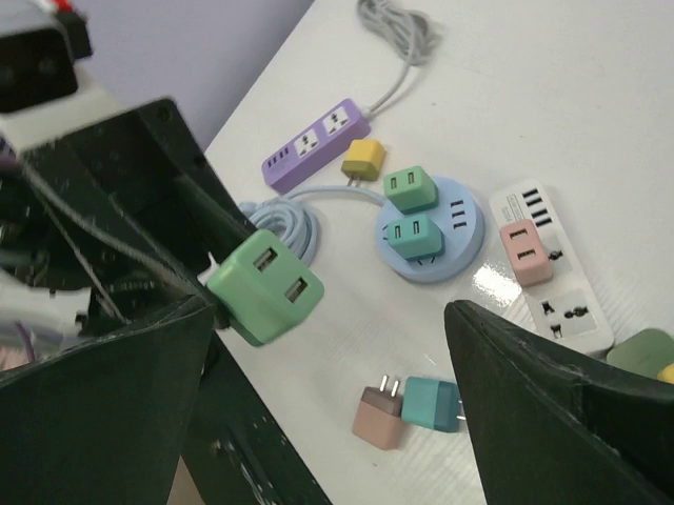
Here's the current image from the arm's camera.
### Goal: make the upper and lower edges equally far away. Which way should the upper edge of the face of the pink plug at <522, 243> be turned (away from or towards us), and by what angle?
Turn it towards us by 23 degrees.

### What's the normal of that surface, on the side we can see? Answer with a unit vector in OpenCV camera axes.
(-0.48, -0.37, -0.80)

